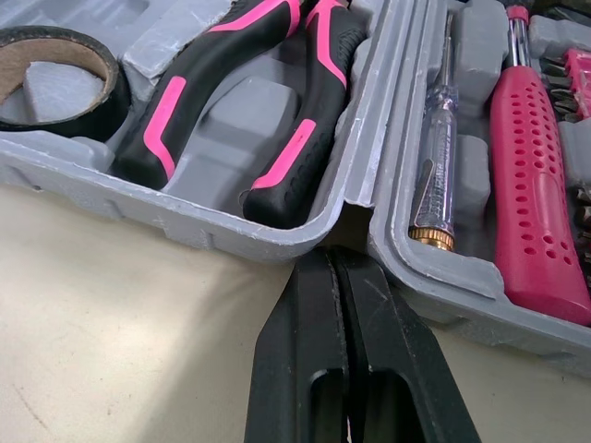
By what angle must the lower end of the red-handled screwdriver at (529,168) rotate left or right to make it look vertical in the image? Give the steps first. Ends: lower (544,322); upper (512,6)
Result: Turn it left by 6°
